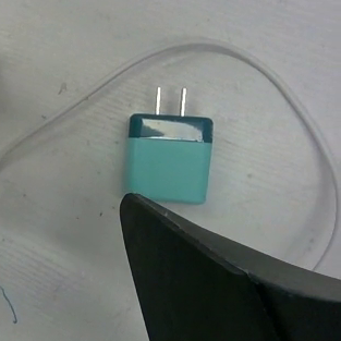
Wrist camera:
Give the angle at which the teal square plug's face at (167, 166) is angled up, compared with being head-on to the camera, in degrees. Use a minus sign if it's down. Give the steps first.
Normal (right, down, forward): x=0.11, y=0.08, z=-0.99
Result: -4

